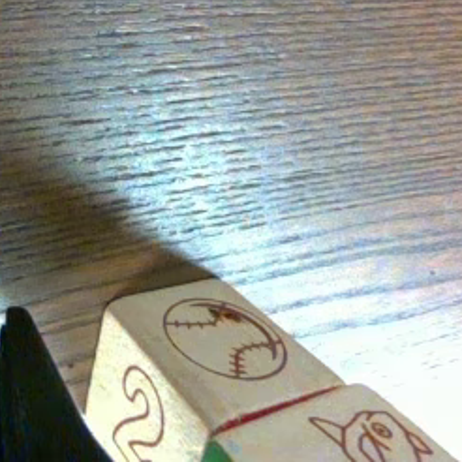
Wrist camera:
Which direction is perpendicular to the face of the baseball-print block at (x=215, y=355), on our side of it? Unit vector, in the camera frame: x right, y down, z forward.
(0.19, -0.86, -0.47)
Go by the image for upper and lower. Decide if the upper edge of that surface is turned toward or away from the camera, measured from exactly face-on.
away
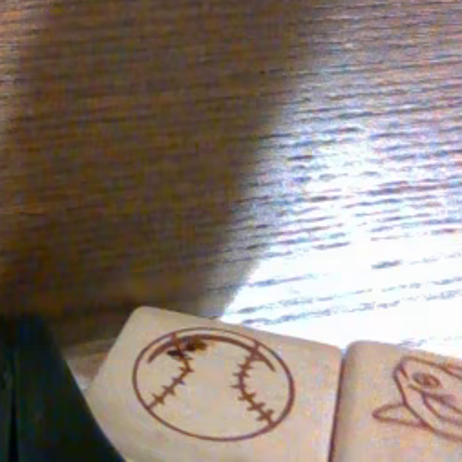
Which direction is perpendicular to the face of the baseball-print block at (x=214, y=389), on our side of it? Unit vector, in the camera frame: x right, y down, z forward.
(0.06, -0.85, -0.53)
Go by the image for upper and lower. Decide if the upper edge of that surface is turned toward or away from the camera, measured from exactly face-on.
away
